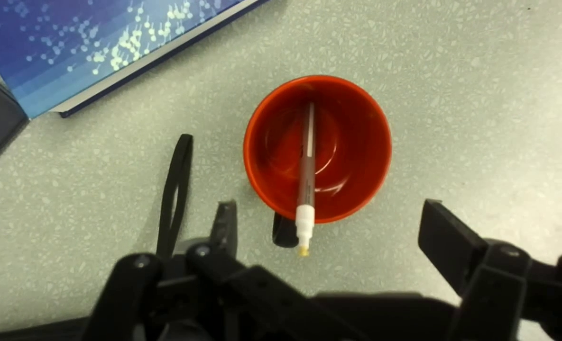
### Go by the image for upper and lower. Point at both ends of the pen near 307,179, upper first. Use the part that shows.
310,102 and 303,256

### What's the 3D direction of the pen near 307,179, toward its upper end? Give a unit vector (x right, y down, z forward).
x=0.08, y=-0.78, z=0.62

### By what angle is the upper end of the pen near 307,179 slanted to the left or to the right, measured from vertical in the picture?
3° right

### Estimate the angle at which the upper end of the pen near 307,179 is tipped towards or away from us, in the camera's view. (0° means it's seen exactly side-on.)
39° away

